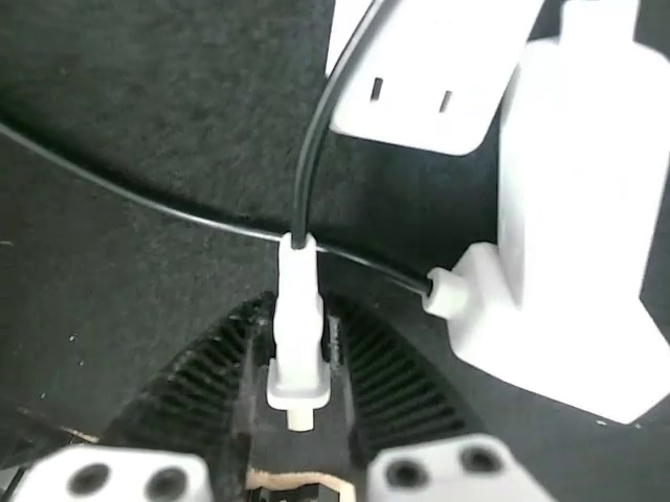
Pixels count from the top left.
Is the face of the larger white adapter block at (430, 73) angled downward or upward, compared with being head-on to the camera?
Down.
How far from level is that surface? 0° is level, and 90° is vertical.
3°.
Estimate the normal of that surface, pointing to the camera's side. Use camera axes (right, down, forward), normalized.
[-0.08, 0.65, -0.75]
